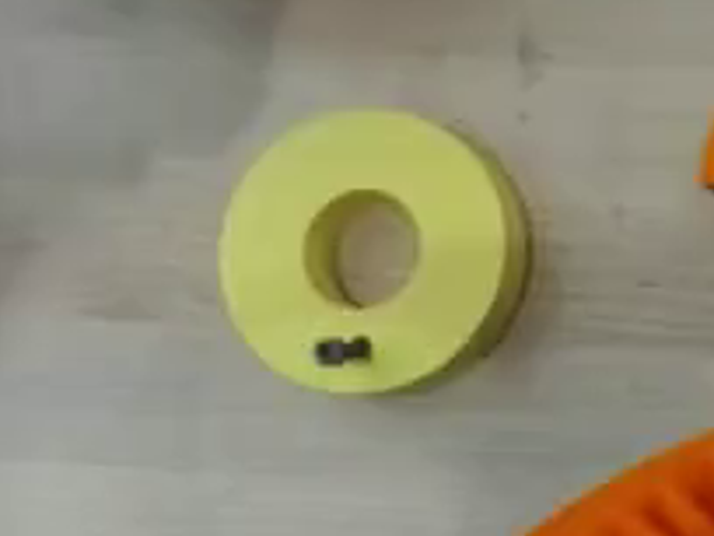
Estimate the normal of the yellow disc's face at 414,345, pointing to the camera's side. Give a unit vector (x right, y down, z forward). (-0.52, -0.16, -0.84)
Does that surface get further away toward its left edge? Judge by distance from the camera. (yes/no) Yes
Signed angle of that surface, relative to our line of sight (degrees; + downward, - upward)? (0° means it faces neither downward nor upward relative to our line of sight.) -7
